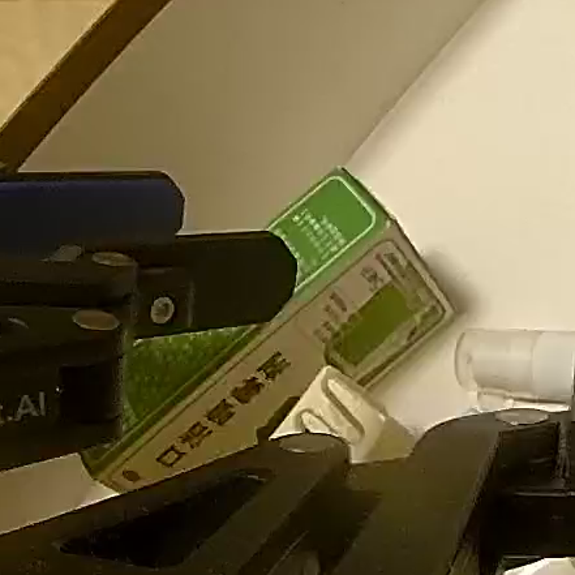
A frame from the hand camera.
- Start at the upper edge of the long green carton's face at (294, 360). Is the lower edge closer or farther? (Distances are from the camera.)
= farther
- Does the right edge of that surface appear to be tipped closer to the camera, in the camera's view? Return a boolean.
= false
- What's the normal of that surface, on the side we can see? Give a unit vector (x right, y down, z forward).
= (0.46, 0.58, -0.68)
